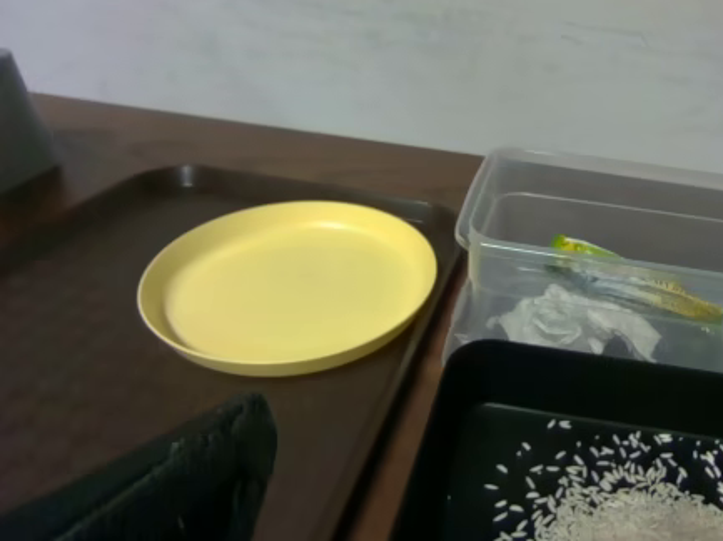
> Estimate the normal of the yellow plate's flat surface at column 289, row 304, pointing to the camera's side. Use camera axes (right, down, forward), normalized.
(-0.06, -0.80, -0.60)
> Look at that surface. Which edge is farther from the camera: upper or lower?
The upper edge.
